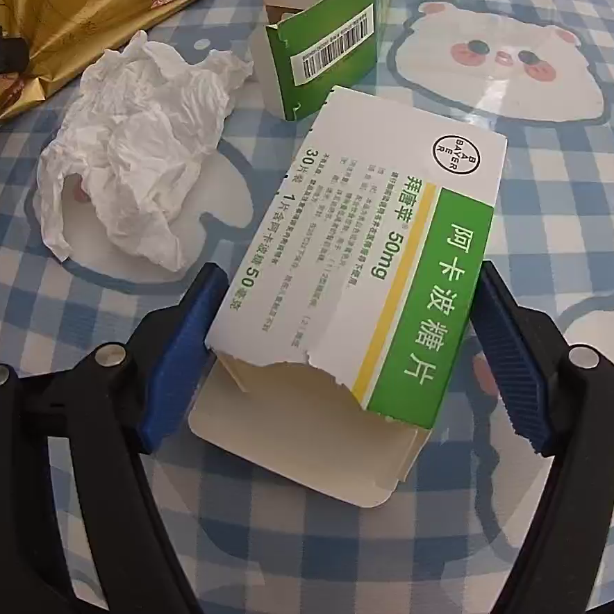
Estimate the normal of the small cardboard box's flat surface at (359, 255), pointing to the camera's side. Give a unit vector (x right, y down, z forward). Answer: x=-0.09, y=-0.30, z=-0.95
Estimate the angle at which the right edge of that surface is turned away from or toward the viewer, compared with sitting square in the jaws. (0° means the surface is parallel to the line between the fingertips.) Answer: 0 degrees
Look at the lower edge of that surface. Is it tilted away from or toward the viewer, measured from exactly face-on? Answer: toward
